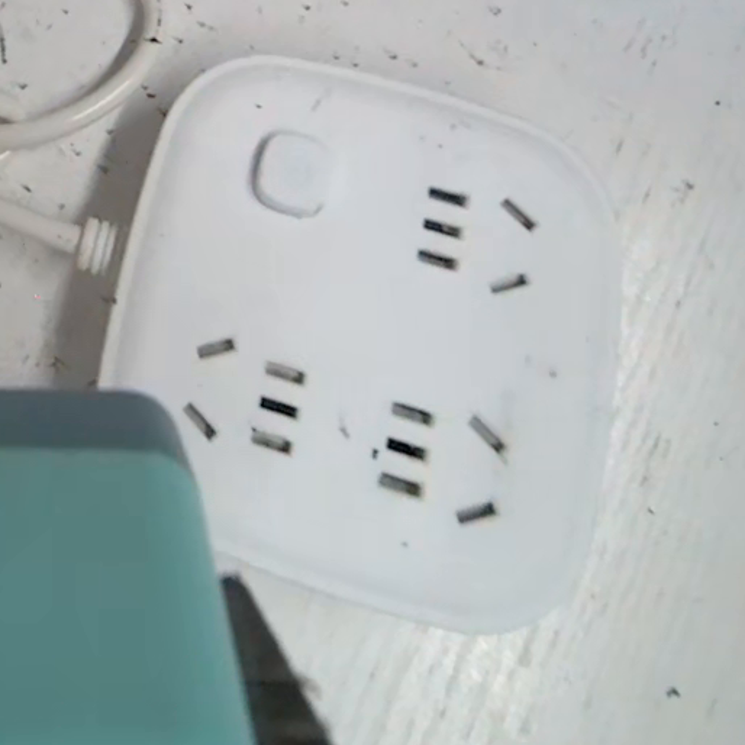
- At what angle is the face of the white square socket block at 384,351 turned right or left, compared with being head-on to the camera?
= Right by 14 deg.
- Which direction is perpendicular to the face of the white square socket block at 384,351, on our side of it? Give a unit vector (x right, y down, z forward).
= [0.23, -0.07, -0.97]
